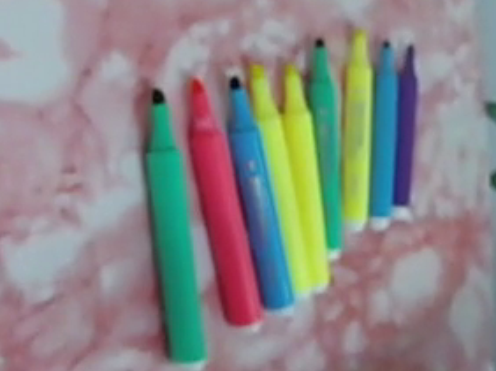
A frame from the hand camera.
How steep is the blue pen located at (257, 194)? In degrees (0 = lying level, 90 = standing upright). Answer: 2 deg.
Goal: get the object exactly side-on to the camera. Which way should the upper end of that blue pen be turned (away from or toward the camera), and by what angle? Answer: Turn it 13 deg away from the camera.
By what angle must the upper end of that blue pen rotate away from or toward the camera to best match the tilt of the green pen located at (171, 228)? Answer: Turn it 5 deg away from the camera.
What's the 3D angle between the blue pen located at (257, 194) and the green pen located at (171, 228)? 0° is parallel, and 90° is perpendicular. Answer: 8 deg.
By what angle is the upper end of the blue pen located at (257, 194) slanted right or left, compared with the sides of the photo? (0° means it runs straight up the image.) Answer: 12 deg left.
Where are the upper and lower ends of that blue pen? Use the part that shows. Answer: (232, 78) and (281, 310)
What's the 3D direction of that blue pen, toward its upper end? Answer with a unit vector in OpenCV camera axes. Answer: x=-0.21, y=-0.96, z=-0.21
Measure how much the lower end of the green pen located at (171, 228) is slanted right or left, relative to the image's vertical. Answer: 7 deg right.
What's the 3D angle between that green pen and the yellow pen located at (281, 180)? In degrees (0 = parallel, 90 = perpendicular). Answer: 8 deg.
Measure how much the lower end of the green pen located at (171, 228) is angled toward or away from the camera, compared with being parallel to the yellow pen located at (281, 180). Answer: 4 deg toward.
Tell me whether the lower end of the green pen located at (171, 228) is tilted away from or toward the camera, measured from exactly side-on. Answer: Away.
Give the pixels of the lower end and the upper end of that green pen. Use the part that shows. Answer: (187, 364) and (155, 90)
